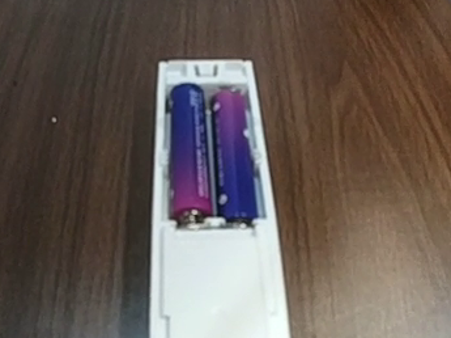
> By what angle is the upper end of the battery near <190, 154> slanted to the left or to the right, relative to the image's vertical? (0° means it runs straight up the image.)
3° left
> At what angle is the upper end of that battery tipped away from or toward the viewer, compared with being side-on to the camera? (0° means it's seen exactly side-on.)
41° away
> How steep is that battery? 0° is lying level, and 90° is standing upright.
1°
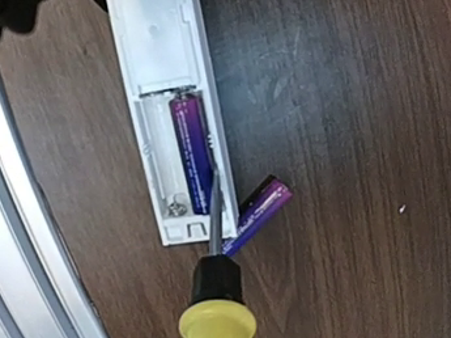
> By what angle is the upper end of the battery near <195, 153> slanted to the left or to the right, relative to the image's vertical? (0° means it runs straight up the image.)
10° left
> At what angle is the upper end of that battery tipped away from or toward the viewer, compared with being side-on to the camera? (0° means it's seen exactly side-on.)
14° toward
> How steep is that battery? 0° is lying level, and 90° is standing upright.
0°
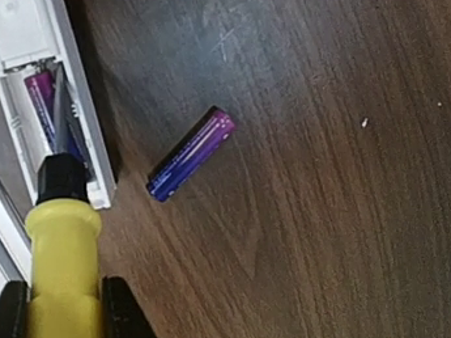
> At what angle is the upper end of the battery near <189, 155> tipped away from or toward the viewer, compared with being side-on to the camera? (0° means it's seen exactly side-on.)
6° toward
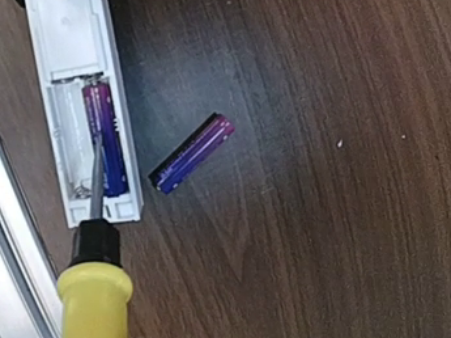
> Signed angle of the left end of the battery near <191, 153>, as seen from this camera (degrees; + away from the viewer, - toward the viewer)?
-3
